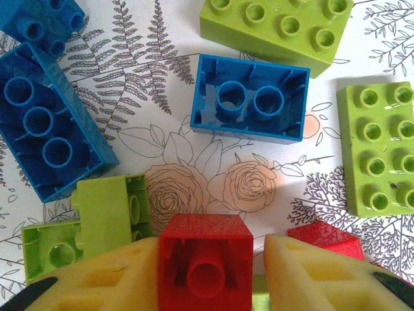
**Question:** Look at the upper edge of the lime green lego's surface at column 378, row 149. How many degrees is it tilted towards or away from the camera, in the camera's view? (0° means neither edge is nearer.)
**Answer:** 4 degrees away from the camera

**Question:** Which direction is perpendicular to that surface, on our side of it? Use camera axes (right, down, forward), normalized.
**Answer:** [-0.04, -0.05, -1.00]

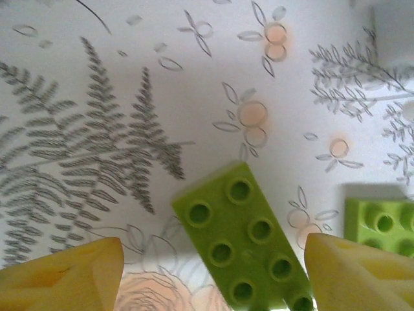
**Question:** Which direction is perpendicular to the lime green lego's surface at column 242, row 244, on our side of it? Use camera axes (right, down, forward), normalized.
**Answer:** [0.07, 0.06, -1.00]

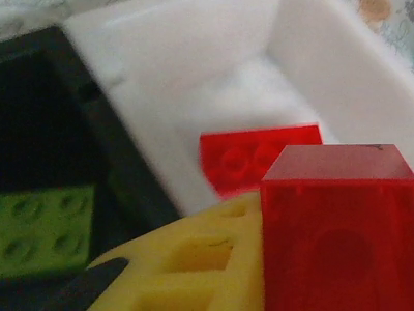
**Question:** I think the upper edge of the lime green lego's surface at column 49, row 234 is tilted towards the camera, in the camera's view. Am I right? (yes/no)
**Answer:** no

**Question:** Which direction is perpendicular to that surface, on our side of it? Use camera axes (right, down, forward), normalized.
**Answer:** [0.08, -0.32, -0.94]

